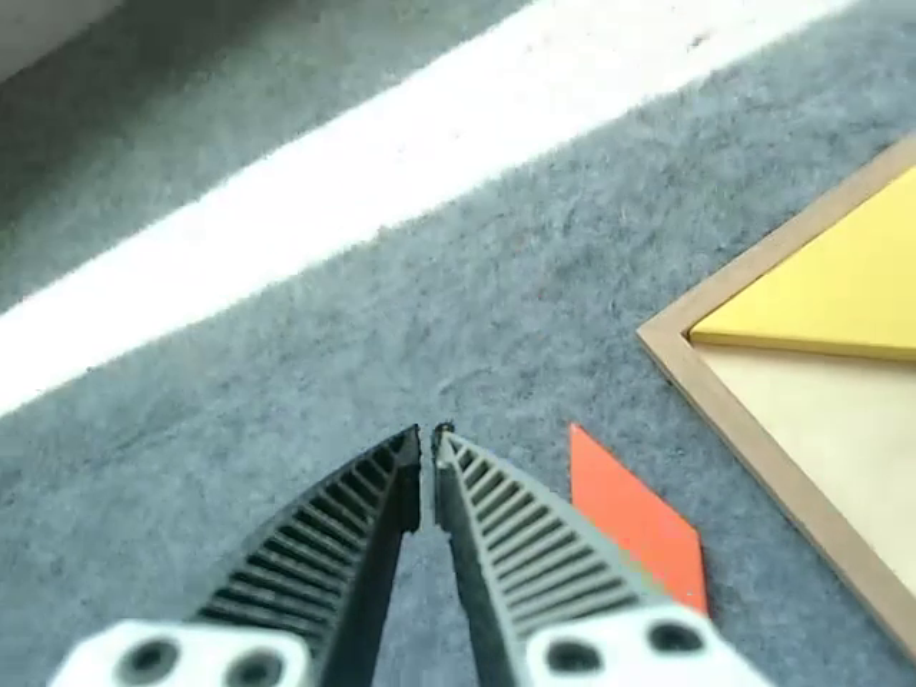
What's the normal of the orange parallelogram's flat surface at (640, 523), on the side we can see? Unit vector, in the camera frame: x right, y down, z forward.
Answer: x=-0.33, y=-0.36, z=-0.87
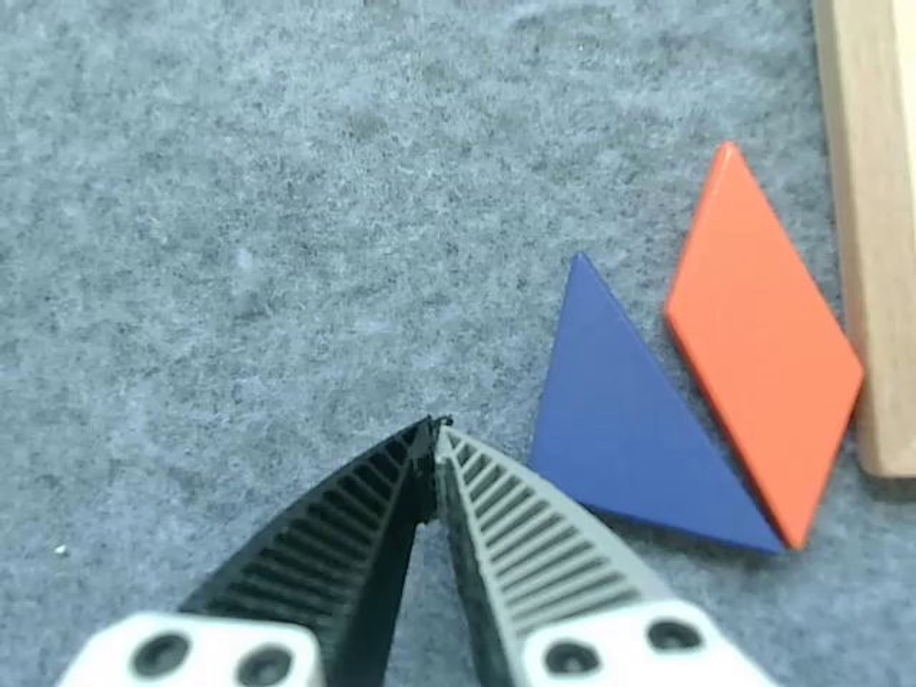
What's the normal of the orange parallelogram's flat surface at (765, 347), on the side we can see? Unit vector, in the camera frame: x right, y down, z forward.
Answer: x=-0.15, y=-0.06, z=-0.99
